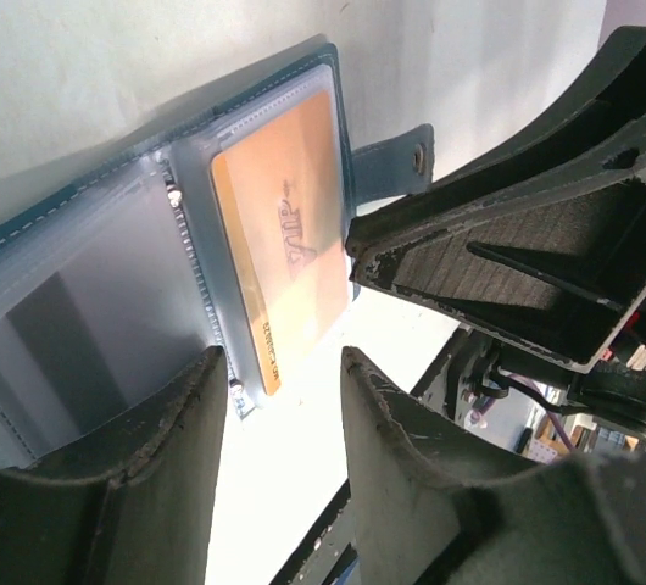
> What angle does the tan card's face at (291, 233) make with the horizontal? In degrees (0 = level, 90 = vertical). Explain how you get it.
Normal (right, down, forward): [0.84, 0.25, -0.48]
Up: [0.83, 0.27, -0.49]
Result: 1 degree.
